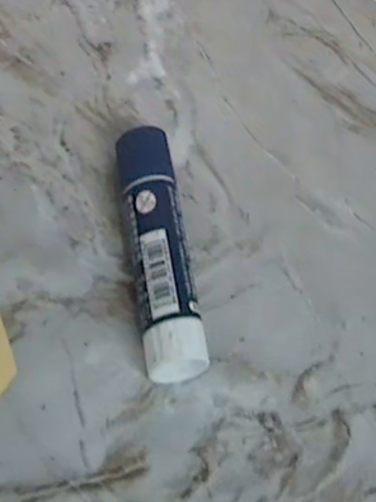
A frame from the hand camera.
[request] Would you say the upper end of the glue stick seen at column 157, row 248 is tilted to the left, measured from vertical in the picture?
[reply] Yes
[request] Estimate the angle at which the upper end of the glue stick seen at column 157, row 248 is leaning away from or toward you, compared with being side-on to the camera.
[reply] Away by 24°
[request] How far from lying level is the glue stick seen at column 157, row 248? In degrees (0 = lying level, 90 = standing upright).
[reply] 1°
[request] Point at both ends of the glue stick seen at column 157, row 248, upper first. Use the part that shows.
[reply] column 139, row 126 and column 177, row 382
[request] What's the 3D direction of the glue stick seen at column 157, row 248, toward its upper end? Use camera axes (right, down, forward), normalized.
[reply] [-0.19, -0.90, 0.39]
